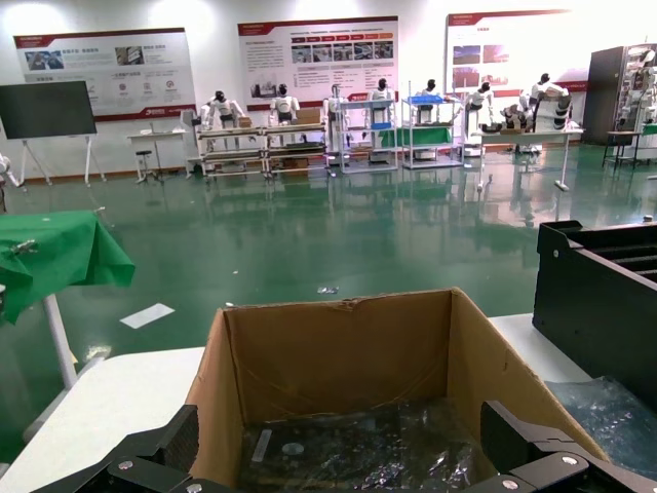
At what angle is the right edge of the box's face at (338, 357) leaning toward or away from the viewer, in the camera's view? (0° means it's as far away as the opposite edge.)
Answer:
6 degrees away from the viewer.
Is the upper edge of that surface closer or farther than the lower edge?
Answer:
Closer.
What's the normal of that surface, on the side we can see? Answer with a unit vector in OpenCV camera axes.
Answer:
x=0.06, y=0.34, z=-0.94
